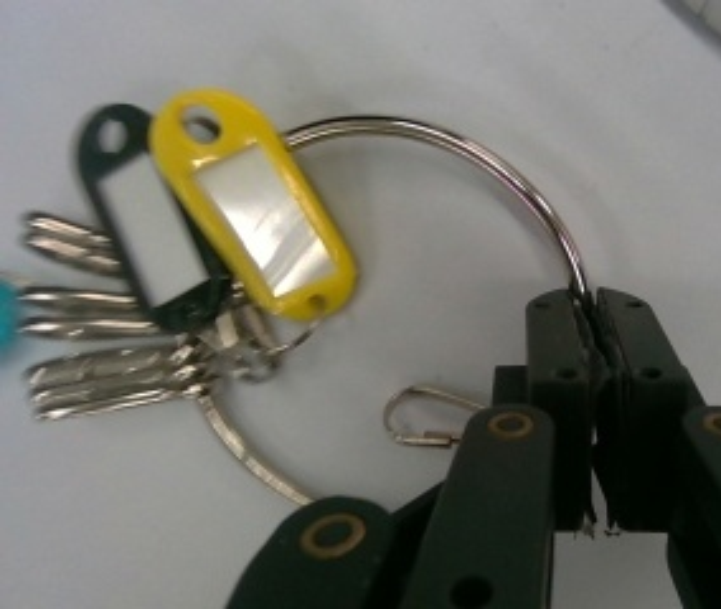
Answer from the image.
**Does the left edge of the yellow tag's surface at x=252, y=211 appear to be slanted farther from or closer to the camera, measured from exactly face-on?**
Farther.

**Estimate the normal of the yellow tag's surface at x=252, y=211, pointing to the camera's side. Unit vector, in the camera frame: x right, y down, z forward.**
(-0.08, 0.23, -0.97)

